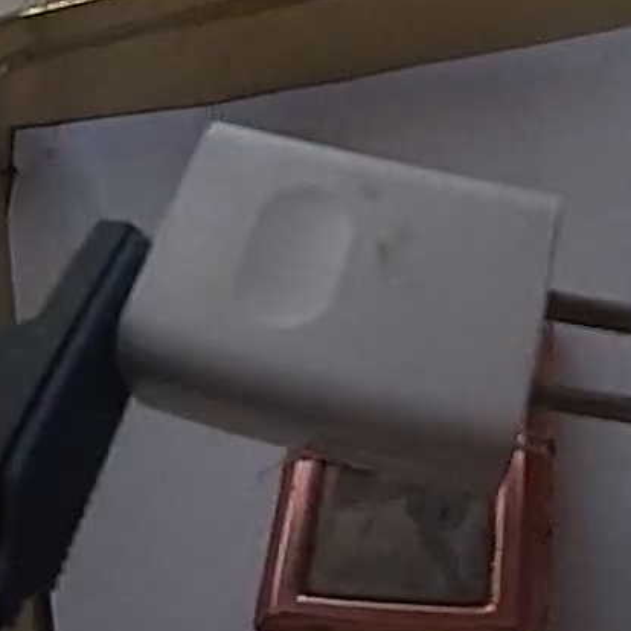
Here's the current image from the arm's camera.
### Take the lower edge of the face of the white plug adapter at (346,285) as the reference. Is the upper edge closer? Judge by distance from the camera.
nope

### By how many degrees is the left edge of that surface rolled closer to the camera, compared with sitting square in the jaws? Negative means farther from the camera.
2

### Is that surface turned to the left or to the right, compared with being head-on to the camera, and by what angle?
0 degrees

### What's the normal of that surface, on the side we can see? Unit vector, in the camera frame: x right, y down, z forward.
(-0.03, -0.40, -0.92)

